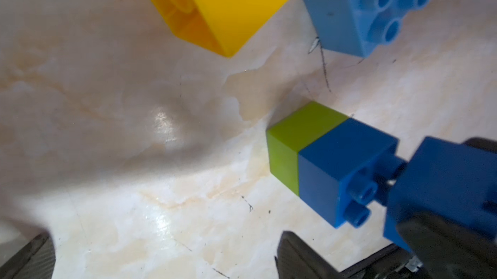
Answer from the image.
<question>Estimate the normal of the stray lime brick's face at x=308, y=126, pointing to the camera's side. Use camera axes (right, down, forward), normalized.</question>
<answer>(-0.11, -0.70, -0.71)</answer>
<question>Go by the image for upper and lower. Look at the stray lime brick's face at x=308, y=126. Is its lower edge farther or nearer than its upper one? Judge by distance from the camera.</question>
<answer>Nearer.</answer>
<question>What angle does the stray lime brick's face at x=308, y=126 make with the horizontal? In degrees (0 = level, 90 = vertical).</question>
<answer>88 deg.</answer>
